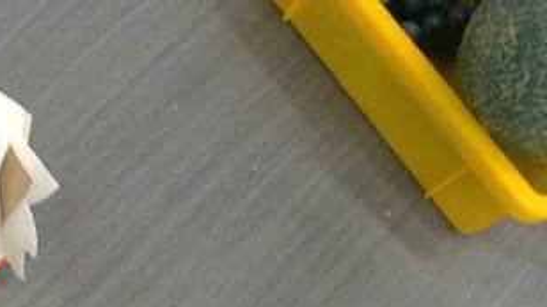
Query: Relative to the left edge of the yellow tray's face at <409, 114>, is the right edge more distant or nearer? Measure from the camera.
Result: Nearer
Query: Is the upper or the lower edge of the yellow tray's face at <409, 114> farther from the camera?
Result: Lower
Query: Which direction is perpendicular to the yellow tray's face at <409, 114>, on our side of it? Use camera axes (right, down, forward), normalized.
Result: x=-0.75, y=0.52, z=-0.42
